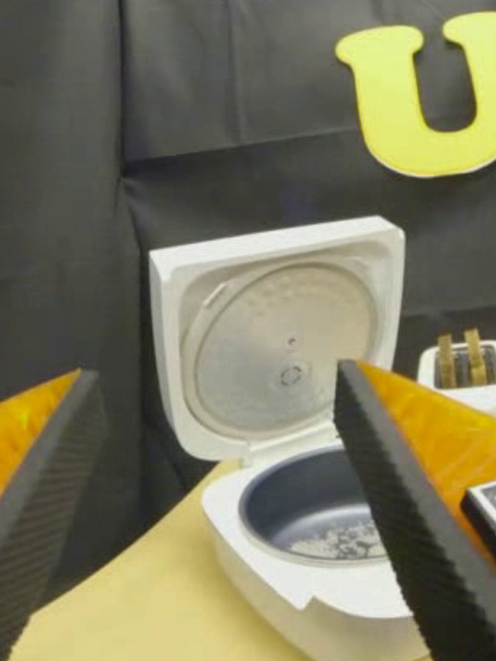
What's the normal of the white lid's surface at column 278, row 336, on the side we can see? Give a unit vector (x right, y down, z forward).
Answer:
(0.41, 0.45, -0.79)
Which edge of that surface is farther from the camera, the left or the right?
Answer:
right
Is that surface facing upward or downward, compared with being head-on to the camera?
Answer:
down
